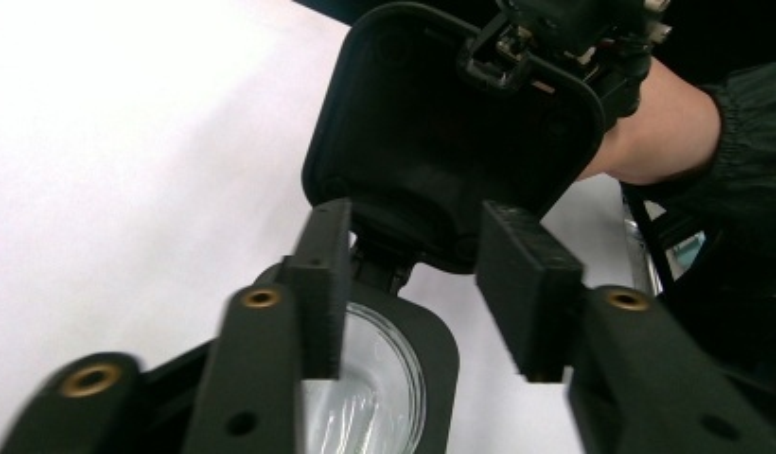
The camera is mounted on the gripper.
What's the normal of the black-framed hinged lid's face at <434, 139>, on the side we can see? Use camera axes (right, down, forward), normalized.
[-0.19, 0.56, -0.80]
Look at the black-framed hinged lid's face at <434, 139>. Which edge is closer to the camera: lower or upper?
the upper edge
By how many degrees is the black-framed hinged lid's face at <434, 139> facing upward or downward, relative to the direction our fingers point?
18 degrees downward
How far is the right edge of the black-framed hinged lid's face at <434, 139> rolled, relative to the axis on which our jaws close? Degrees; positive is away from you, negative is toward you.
-12
